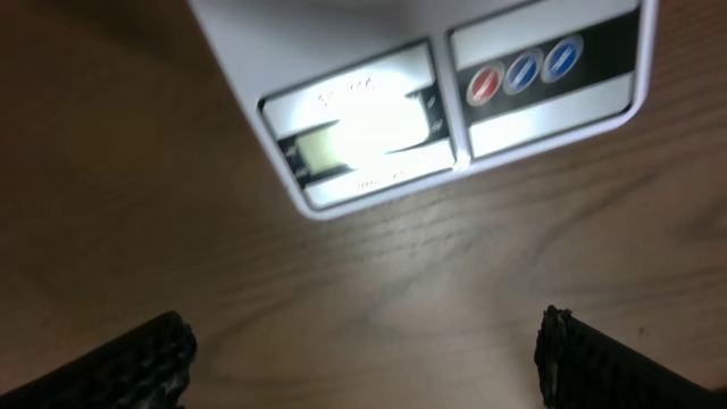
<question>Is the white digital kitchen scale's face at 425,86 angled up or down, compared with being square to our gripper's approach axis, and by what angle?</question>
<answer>8° down</answer>
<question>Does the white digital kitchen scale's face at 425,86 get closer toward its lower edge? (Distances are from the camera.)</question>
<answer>No</answer>
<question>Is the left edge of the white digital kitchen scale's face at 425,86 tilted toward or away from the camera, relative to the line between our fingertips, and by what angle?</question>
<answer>4° toward the camera</answer>
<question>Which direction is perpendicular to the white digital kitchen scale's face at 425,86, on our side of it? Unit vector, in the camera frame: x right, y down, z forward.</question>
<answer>x=0.05, y=0.56, z=-0.83</answer>
